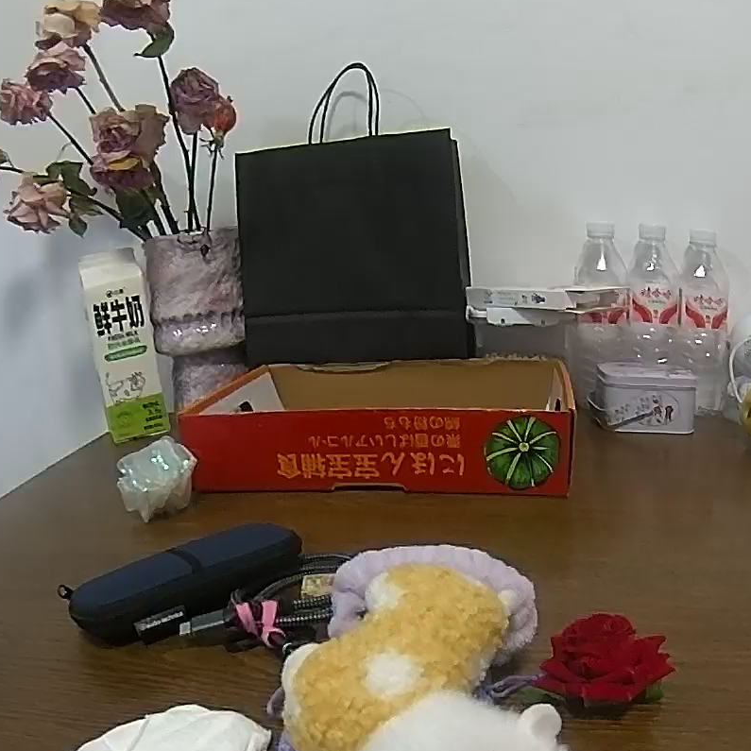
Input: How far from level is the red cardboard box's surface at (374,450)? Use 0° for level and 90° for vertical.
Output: 88 degrees
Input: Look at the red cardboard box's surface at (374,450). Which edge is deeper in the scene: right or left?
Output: The left edge
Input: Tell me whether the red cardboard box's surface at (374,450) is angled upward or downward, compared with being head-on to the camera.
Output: Down
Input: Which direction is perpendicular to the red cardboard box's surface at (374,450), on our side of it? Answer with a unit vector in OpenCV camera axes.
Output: (-0.19, 0.23, -0.95)
